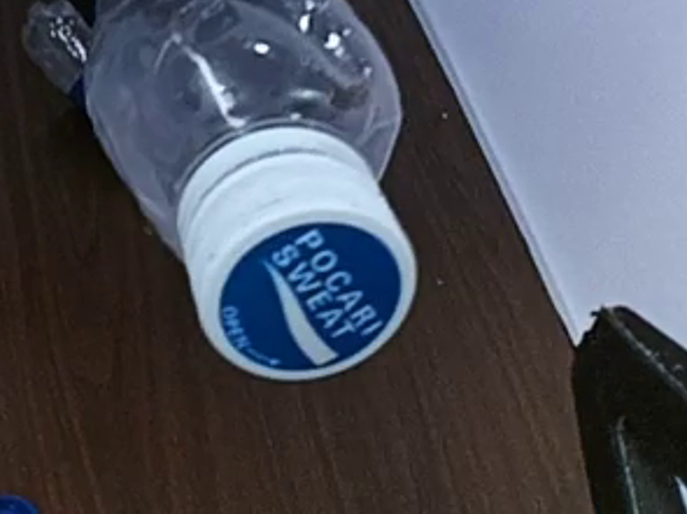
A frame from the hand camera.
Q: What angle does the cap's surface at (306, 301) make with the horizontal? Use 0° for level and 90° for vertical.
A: 62 degrees
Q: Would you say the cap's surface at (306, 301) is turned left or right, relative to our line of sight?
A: right
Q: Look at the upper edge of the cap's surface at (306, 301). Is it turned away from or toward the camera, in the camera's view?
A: toward the camera
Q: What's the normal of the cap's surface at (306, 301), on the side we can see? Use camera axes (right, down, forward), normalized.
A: x=0.25, y=0.52, z=-0.81
